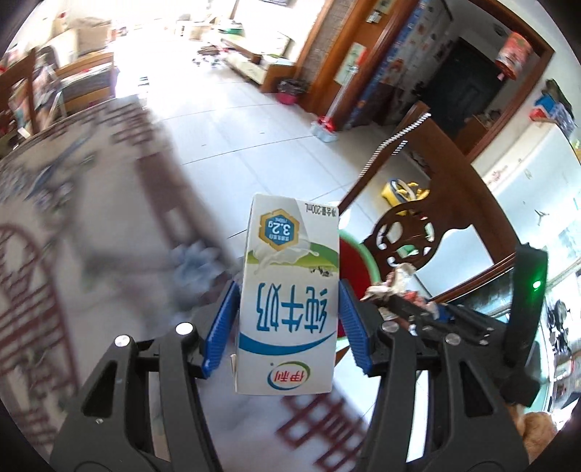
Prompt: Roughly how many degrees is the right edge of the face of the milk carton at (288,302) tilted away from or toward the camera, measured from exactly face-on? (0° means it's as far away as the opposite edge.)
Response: 12° away from the camera

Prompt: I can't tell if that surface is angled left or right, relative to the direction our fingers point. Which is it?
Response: right

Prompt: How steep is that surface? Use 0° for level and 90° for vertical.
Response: 14°

